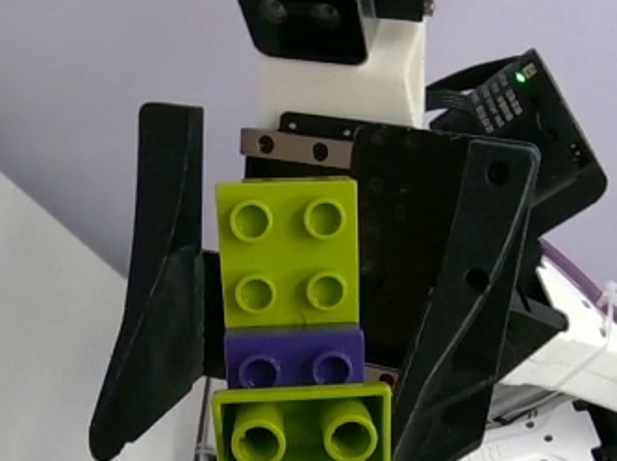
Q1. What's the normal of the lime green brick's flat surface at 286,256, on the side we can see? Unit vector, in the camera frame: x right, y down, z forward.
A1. x=0.04, y=0.05, z=-1.00

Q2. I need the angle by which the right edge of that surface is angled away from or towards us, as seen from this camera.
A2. 0°

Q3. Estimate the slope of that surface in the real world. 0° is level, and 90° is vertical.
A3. 71°

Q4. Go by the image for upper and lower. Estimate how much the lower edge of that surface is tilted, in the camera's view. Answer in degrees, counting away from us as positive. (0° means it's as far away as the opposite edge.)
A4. 5

